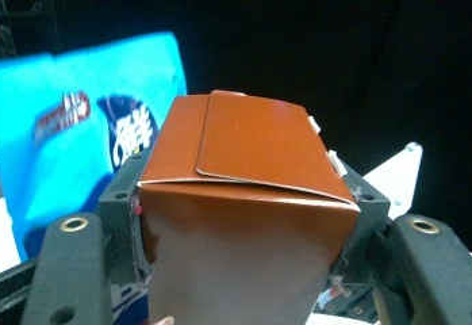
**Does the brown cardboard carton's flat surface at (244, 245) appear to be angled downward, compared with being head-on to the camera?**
Yep.

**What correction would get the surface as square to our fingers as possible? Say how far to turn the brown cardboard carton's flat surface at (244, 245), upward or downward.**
Turn it 12 degrees up.

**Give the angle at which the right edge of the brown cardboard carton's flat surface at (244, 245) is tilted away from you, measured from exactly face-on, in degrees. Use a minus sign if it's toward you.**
5

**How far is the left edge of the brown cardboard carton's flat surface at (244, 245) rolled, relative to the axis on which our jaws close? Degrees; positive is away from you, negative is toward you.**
3

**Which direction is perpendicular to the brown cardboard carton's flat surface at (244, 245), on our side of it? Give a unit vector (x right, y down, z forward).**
[0.05, 0.48, -0.87]

